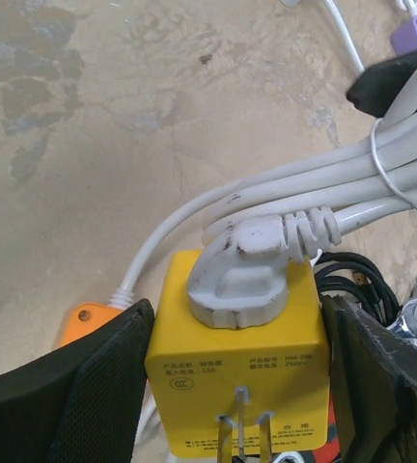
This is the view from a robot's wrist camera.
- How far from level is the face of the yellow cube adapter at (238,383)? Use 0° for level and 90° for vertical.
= 45°
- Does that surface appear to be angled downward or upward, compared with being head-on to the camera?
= down
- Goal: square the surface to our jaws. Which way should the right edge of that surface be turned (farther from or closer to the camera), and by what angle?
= turn it closer to the camera by 4°
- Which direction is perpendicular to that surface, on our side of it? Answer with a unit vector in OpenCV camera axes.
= [-0.04, 0.47, -0.88]
